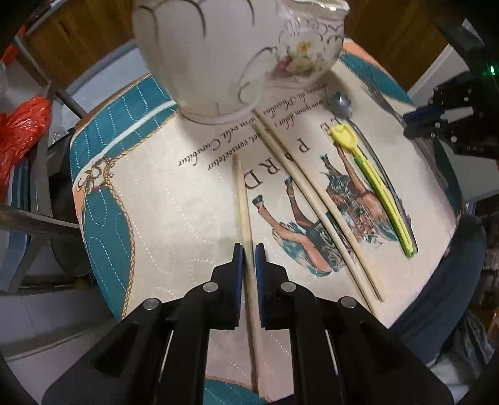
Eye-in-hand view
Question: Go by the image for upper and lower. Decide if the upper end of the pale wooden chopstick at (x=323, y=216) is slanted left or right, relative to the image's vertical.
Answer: Left.

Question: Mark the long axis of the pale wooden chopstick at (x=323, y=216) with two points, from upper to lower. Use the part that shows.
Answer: (x=255, y=121) and (x=377, y=318)

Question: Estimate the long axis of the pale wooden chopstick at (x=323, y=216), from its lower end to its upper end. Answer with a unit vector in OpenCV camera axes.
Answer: x=-0.52, y=-0.83, z=0.19

